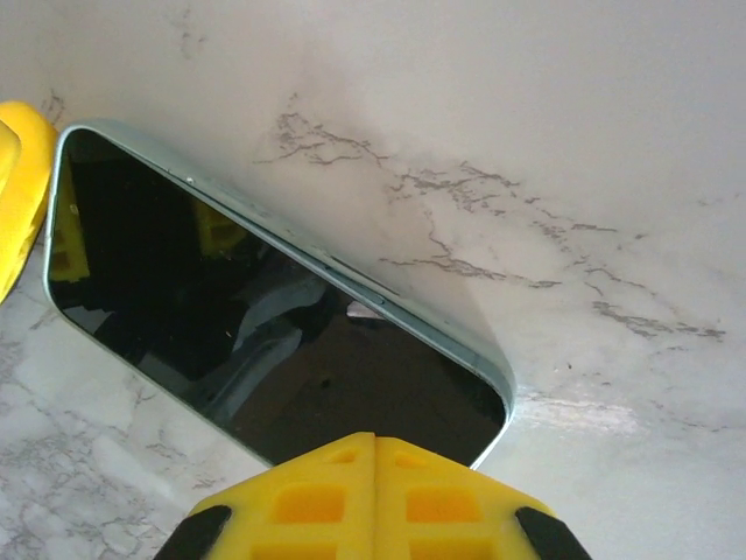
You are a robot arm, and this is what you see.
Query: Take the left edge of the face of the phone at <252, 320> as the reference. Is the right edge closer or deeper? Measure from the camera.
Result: closer
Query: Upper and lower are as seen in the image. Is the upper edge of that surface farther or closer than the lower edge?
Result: closer
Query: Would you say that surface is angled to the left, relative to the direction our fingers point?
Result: yes
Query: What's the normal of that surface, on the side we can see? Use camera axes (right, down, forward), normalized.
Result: (-0.26, 0.29, -0.92)
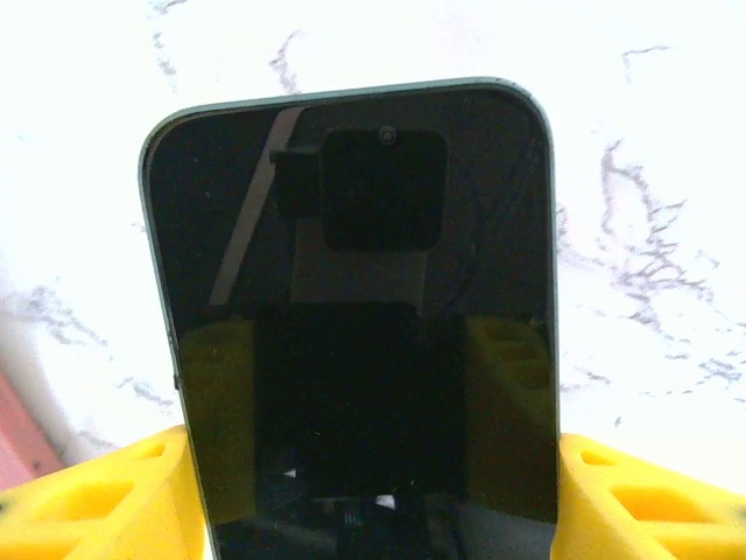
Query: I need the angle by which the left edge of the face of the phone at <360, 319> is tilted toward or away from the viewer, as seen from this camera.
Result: away from the viewer by 3 deg
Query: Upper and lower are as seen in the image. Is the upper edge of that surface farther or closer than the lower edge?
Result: closer
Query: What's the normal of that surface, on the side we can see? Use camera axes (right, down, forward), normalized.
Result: (-0.02, 0.21, -0.98)
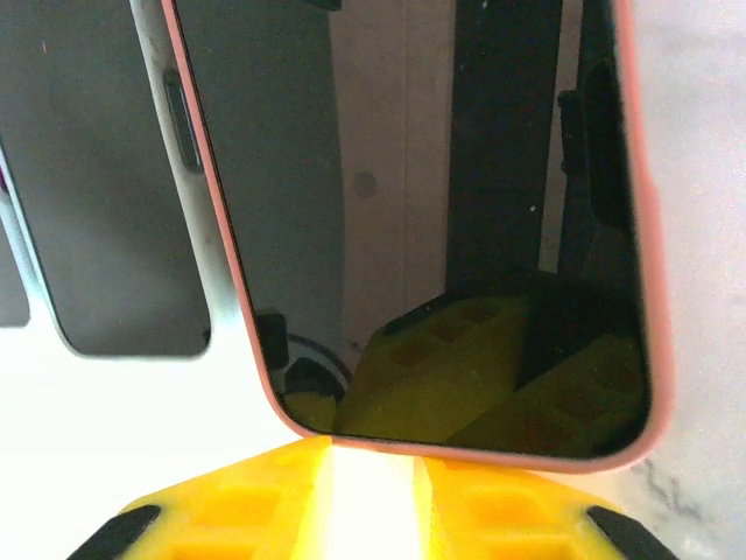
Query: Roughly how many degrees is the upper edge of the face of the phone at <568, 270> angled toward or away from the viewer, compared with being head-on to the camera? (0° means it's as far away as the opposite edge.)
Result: toward the viewer by 7 deg
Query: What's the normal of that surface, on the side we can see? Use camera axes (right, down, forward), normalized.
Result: (-0.46, 0.14, -0.87)
